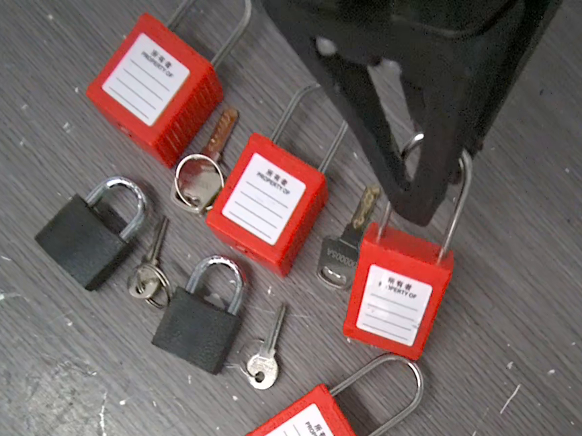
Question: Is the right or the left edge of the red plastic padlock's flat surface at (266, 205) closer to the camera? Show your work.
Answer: Normal (right, down, forward): [-0.14, -0.39, -0.91]
Result: Right.

